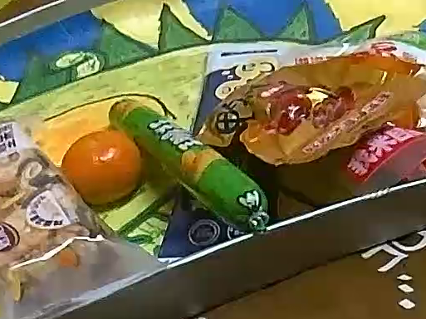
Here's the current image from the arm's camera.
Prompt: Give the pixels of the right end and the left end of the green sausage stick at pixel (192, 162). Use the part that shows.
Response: (263, 229) and (117, 99)

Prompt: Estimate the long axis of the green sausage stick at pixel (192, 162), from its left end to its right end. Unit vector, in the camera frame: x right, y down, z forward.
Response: [0.39, 0.36, -0.84]

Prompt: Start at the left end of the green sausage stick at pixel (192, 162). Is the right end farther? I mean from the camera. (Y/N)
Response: N

